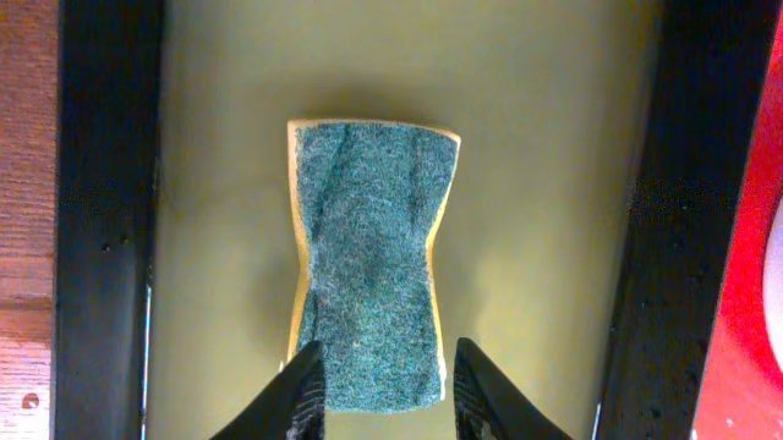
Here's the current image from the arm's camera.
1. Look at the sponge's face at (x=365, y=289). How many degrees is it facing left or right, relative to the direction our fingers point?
8° right
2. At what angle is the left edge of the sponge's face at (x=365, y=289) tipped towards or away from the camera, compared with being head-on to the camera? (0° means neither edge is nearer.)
4° towards
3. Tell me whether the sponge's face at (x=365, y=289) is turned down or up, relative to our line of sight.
down
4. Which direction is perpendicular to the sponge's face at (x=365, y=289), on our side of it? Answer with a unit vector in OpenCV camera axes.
(0.13, 0.08, -0.99)
